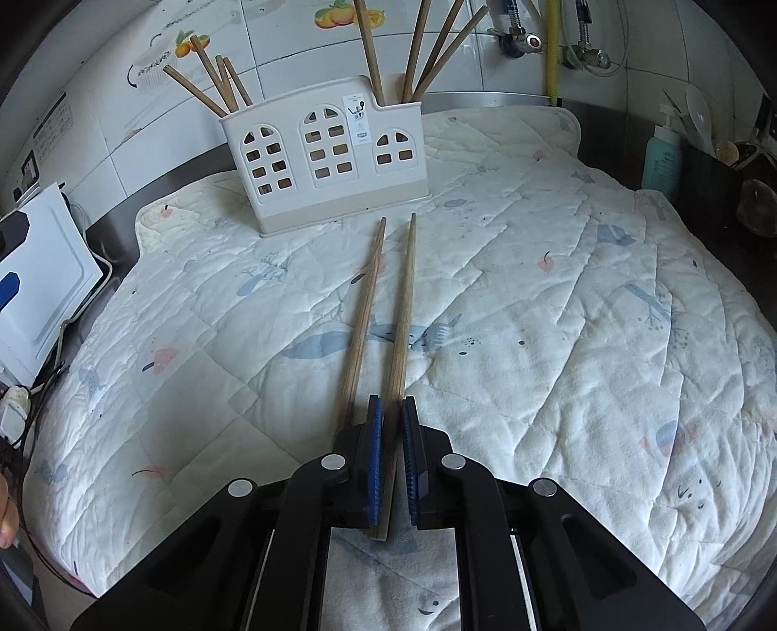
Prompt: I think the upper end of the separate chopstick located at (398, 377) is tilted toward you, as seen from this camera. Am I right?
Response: Nope.

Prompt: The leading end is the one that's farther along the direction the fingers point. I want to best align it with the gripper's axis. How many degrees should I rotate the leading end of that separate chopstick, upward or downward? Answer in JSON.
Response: {"turn": "down", "degrees": 32}

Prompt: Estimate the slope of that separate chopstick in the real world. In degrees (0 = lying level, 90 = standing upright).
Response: 1 degree.

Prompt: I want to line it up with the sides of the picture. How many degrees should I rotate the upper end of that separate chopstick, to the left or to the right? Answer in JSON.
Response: {"turn": "left", "degrees": 6}

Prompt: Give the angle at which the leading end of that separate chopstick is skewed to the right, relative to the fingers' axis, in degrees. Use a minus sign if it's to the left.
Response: 7

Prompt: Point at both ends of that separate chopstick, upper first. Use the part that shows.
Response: (414, 213) and (379, 540)

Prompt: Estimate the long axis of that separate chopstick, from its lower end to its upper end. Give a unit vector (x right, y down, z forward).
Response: x=0.11, y=-0.69, z=0.72

